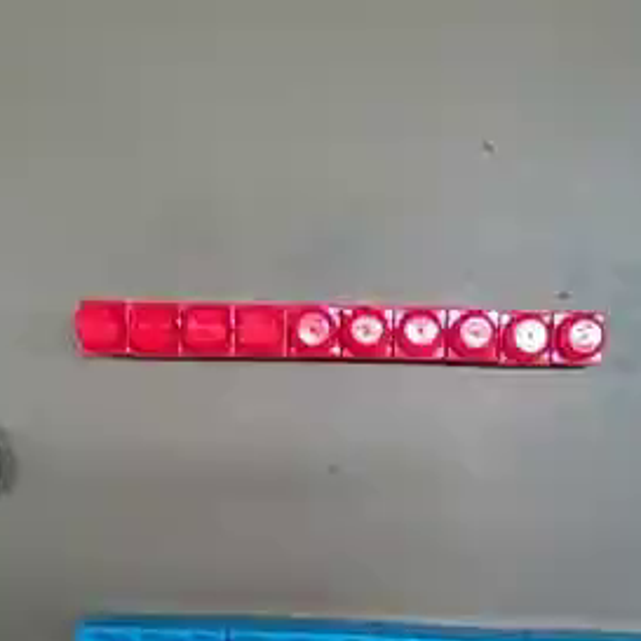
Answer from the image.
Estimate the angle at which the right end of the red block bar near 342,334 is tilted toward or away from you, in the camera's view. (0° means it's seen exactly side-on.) 4° toward me
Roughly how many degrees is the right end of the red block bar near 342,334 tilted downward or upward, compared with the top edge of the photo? 1° downward
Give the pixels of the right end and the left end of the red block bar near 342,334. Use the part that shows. 604,340 and 74,329
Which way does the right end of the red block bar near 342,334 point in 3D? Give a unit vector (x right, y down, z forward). [1.00, 0.01, -0.09]
